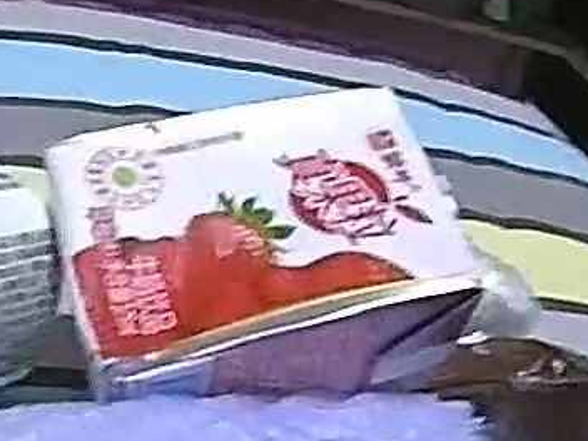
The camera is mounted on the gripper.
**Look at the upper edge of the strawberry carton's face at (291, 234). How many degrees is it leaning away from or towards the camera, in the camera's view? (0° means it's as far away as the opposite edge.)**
away by 36°

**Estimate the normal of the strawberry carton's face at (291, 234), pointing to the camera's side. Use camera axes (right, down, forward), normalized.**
(0.01, -0.60, -0.80)

